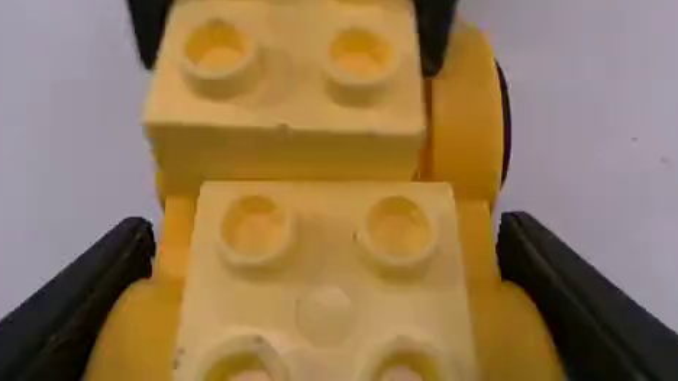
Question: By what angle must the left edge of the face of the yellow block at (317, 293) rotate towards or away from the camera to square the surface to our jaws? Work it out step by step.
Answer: Normal (right, down, forward): [0.05, -0.39, -0.92]
Line between the fingertips: [1.00, -0.01, 0.00]
Result: turn it away from the camera by 3 degrees

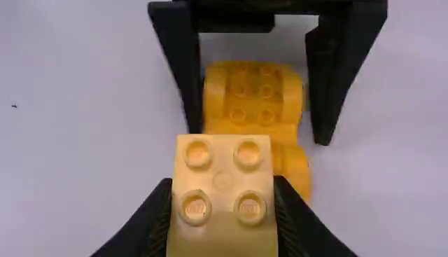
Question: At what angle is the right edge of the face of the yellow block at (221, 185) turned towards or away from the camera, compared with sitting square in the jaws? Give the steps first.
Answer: Normal (right, down, forward): [0.01, -0.36, -0.93]
Line between the fingertips: [1.00, -0.01, -0.02]
Result: away by 2 degrees

